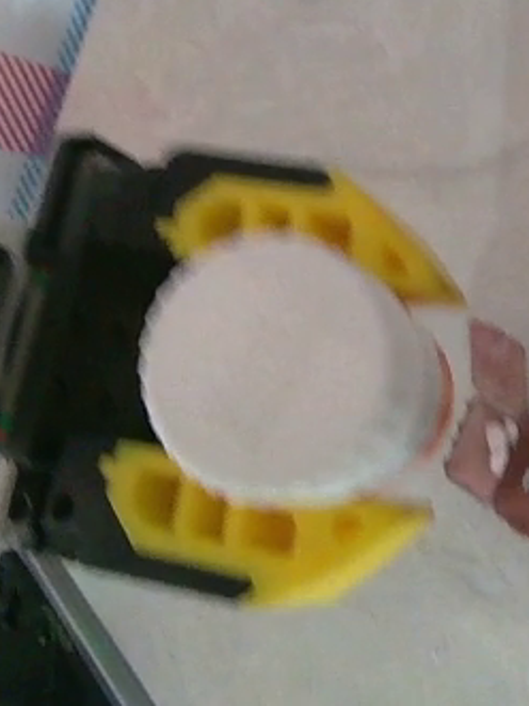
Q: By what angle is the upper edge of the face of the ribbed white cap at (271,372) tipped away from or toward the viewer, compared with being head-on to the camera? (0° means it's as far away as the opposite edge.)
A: away from the viewer by 4°
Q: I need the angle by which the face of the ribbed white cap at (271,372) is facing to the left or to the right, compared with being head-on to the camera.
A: to the left by 11°
